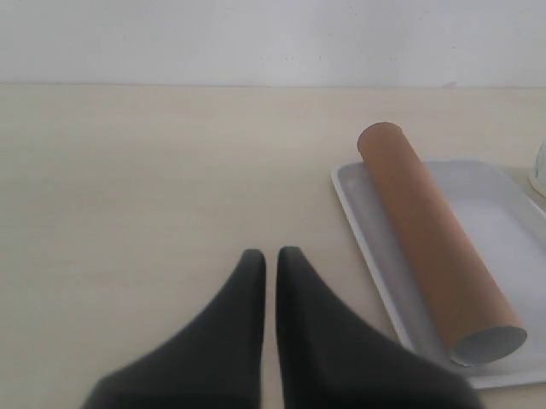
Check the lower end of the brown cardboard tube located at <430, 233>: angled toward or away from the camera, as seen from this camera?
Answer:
Toward
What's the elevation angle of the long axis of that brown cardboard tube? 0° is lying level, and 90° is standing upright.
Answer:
4 degrees
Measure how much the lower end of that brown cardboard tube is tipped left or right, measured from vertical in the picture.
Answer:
Right by 28 degrees
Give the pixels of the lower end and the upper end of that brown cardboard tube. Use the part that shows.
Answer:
<496, 359> and <373, 125>
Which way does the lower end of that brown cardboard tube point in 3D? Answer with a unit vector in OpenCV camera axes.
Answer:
[0.09, 0.67, -0.73]
